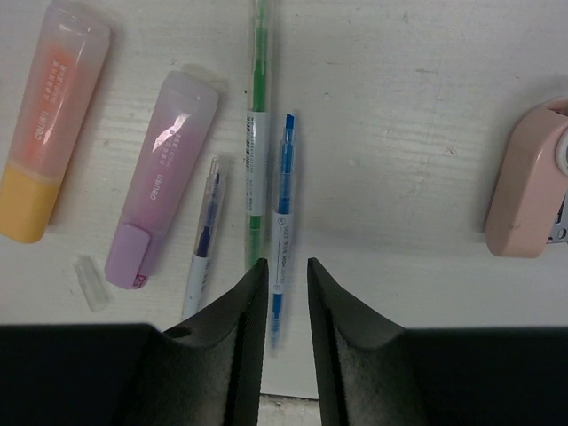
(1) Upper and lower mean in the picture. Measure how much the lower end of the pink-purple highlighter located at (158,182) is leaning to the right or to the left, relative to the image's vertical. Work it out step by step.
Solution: Ends: lower (125,288); upper (192,77)
Result: 17° left
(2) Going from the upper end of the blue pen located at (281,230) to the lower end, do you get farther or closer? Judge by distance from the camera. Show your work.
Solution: Ends: lower (275,348); upper (288,114)
Axis, upper to lower (right, down, forward): [-0.05, 0.89, 0.46]
Result: farther
